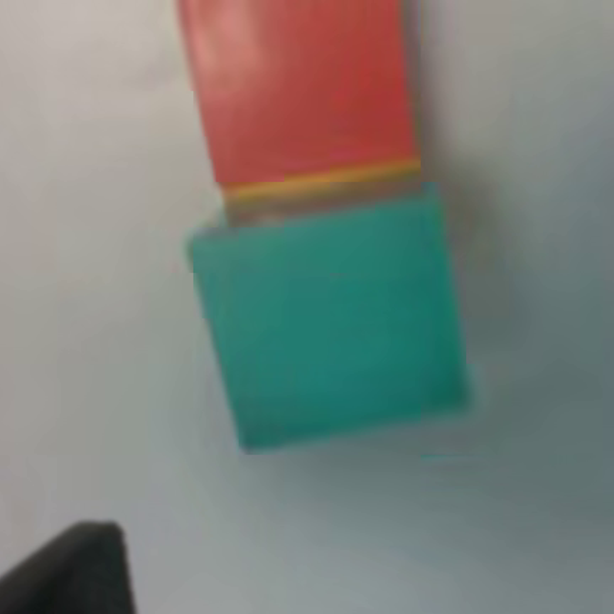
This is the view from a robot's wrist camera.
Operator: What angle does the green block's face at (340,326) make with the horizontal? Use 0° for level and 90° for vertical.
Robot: 3 degrees
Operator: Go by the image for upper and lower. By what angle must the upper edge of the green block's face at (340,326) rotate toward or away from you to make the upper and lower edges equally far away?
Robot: Turn it 14 degrees away from me
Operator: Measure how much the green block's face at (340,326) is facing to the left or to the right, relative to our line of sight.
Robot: 0 degrees
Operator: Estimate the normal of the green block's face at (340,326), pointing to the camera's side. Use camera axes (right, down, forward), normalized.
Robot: [-0.04, 0.22, -0.98]
